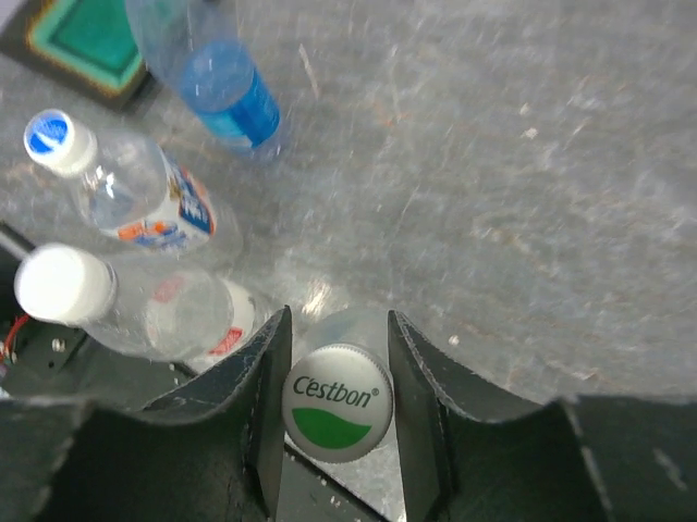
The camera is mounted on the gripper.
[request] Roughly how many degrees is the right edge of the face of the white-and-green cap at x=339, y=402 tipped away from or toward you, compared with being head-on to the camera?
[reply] Toward me by 4 deg.
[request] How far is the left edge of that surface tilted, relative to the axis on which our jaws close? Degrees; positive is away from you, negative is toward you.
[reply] 3
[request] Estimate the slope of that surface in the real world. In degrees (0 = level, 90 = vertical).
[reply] 9 deg.
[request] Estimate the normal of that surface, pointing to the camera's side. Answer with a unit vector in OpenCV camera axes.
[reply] (-0.05, -0.12, -0.99)
